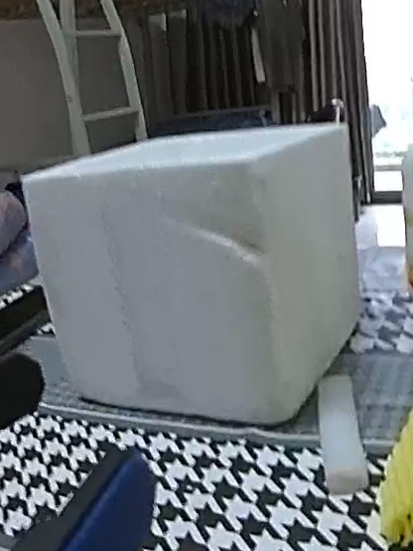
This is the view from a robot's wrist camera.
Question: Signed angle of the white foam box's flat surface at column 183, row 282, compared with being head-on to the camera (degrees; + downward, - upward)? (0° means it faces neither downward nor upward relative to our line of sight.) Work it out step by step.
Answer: Normal (right, down, forward): (-0.47, 0.33, -0.82)
Result: 23

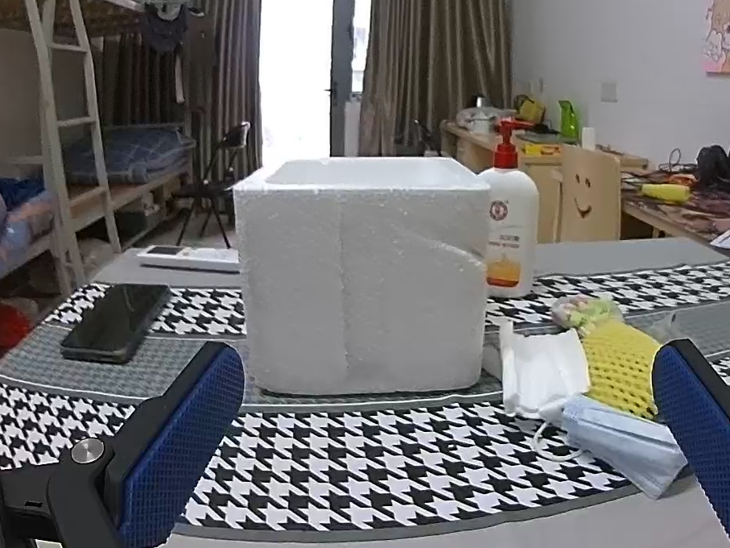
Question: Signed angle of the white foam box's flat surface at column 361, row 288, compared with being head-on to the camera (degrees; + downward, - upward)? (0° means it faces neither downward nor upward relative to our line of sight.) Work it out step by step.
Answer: Normal (right, down, forward): (0.01, 0.35, -0.94)
Result: 22

